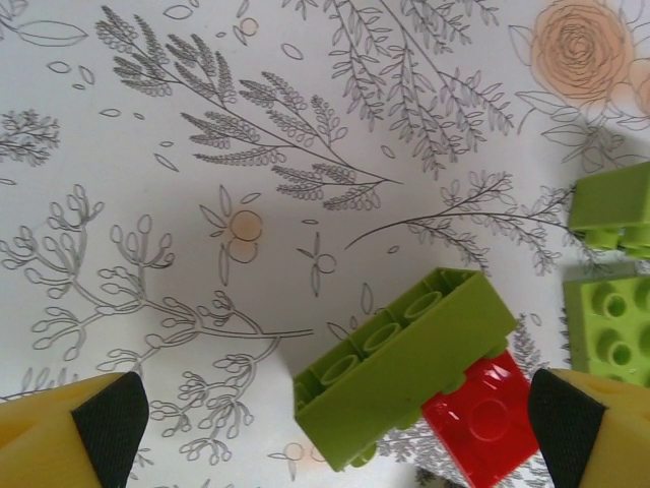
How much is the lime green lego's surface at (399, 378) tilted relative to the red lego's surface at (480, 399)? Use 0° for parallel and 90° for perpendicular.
2°
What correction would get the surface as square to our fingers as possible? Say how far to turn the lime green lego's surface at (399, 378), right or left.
turn it left by 5°
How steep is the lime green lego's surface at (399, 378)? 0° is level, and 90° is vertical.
4°
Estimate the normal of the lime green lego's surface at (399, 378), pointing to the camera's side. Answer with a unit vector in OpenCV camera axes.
[0.06, 0.03, -1.00]
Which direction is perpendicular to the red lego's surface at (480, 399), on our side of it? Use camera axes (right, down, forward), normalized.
[0.09, 0.04, -1.00]
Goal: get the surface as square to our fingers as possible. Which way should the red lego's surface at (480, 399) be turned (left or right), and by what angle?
turn it left by 7°
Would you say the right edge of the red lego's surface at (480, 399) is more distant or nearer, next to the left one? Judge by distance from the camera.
more distant
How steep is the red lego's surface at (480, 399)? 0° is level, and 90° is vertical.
4°
